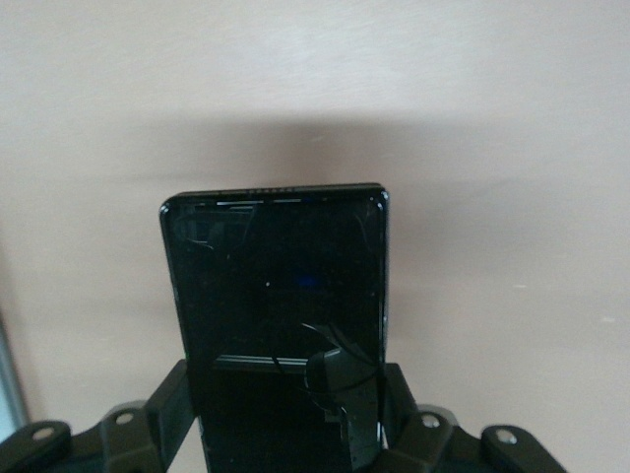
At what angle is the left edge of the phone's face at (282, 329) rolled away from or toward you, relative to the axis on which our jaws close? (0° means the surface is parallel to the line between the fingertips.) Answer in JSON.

{"direction": "away", "degrees": 4}

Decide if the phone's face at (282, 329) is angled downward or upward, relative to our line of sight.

Down

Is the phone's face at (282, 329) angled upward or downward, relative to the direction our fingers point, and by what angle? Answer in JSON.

{"direction": "down", "degrees": 11}

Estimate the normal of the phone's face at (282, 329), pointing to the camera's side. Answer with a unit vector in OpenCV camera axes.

x=-0.07, y=0.29, z=-0.95

